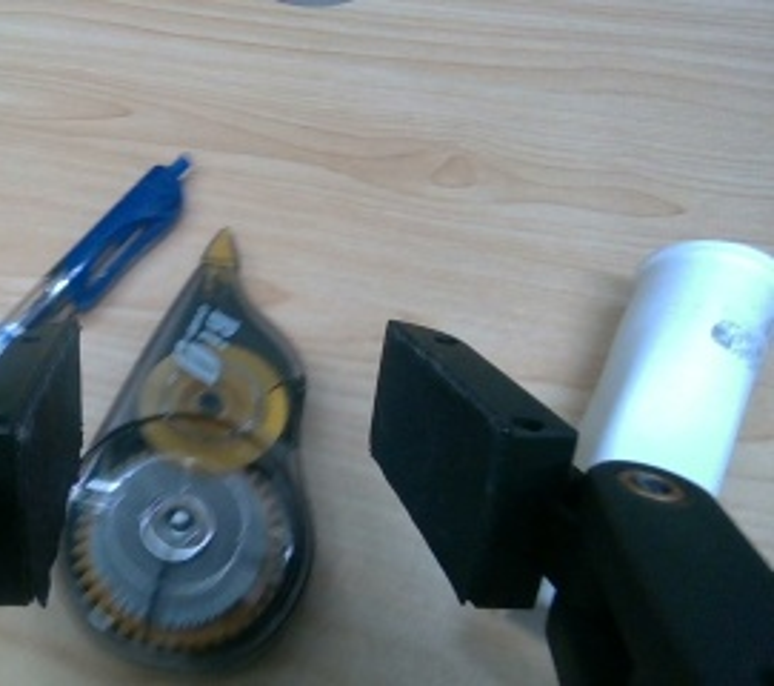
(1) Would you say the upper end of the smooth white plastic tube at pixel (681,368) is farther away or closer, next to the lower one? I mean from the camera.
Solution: farther away
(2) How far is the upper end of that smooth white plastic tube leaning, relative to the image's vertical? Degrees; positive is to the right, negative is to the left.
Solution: 19
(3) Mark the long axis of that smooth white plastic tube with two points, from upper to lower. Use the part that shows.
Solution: (726,242) and (640,486)
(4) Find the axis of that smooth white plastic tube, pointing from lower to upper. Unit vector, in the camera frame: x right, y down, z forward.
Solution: [0.41, -0.75, 0.52]
